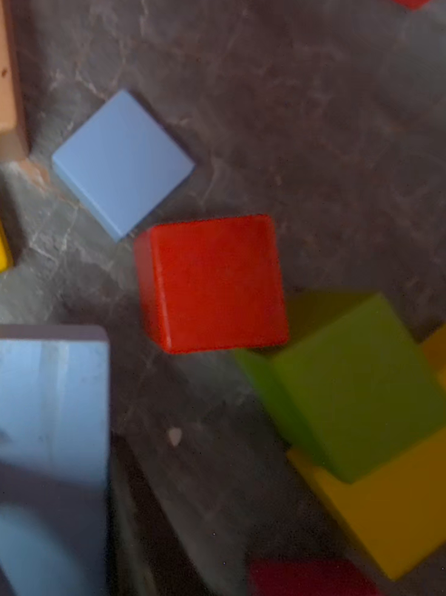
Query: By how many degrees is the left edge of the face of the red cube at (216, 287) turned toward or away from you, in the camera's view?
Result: Toward by 18 deg.
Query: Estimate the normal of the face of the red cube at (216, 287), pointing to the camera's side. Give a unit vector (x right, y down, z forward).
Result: (0.32, 0.01, -0.95)
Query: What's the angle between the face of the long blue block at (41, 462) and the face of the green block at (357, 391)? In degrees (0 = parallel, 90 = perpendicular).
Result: 3 deg.
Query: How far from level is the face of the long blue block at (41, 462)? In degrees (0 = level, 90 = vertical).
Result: 3 deg.
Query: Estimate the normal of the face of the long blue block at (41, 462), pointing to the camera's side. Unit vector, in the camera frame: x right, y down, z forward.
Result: (0.38, 0.06, -0.92)
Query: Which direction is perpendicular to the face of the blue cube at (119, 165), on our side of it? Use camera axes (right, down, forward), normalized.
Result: (0.33, 0.04, -0.94)
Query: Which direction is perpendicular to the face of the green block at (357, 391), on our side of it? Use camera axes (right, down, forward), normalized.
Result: (0.34, 0.04, -0.94)
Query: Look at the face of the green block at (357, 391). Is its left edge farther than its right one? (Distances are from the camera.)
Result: No.
